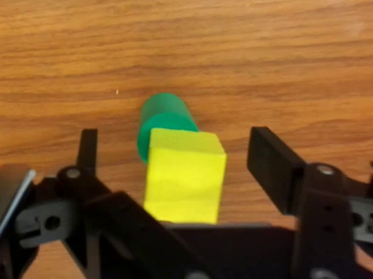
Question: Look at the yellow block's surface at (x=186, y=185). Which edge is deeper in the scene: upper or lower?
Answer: The lower edge

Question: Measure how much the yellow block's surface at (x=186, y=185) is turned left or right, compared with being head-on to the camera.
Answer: 5° right

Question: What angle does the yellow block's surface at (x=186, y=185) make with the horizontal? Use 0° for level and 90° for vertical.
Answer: 4°

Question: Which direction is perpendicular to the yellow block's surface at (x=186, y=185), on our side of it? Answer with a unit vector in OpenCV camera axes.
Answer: [0.08, 0.32, -0.94]

